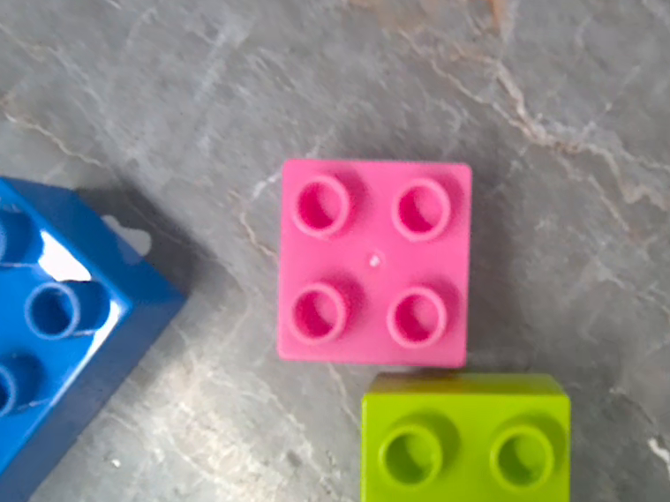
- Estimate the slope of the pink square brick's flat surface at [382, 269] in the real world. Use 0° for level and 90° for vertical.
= 3°
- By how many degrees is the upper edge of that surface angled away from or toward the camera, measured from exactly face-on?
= 2° away
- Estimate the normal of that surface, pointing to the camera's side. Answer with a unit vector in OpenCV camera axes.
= x=-0.19, y=-0.06, z=-0.98
